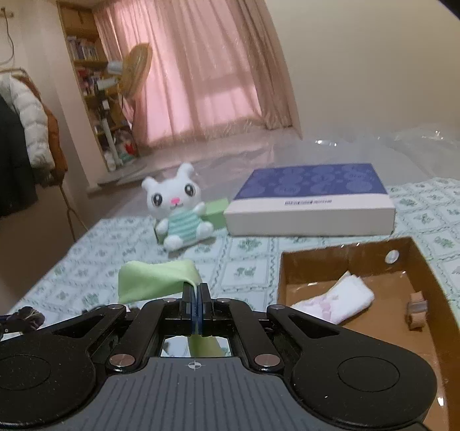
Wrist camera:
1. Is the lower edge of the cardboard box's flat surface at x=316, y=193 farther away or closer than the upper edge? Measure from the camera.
Closer.
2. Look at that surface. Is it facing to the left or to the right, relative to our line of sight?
Left.
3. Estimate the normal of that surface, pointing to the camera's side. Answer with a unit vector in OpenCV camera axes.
x=-0.23, y=-0.87, z=-0.44
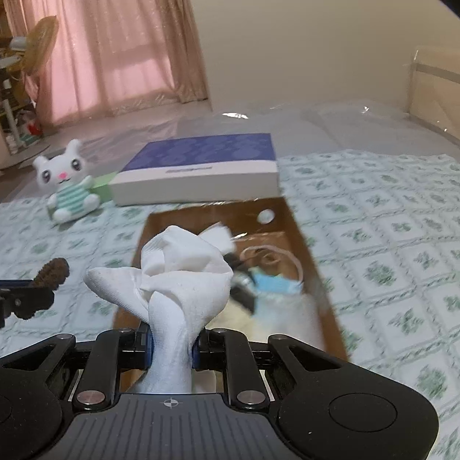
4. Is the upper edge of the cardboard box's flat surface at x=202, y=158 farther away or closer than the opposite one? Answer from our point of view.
Farther away.
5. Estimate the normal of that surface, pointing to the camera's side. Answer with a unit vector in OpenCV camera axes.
x=-0.08, y=-0.80, z=-0.59
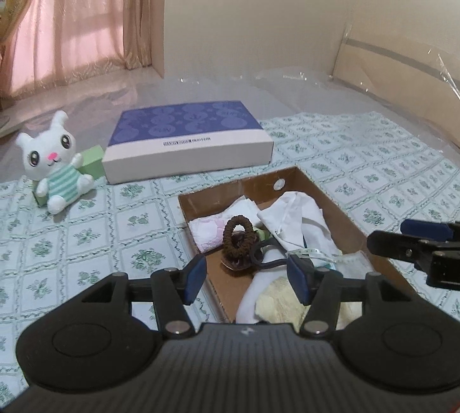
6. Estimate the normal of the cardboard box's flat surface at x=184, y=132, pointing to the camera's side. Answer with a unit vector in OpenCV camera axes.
x=0.03, y=-0.71, z=-0.70
